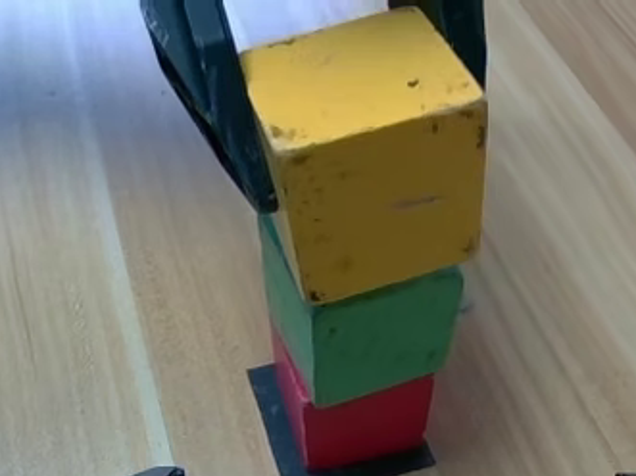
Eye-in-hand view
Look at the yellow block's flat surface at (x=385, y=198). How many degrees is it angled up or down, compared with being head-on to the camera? down by 33 degrees
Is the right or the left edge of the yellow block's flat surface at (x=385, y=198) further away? right
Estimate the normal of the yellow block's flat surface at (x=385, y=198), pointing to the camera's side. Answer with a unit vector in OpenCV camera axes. x=0.27, y=0.55, z=-0.79
